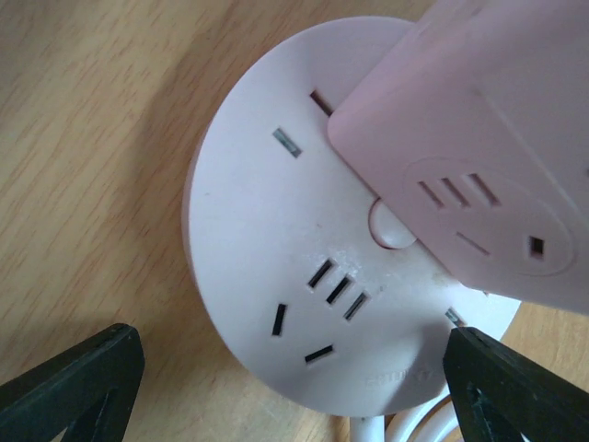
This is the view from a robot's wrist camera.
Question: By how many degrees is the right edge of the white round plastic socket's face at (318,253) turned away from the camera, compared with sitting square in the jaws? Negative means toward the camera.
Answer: 18

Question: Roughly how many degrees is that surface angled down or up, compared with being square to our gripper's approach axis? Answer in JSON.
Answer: {"direction": "up", "degrees": 23}

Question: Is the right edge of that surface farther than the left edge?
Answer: Yes

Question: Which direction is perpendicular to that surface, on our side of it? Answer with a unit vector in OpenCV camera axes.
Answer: (0.30, 0.05, -0.95)

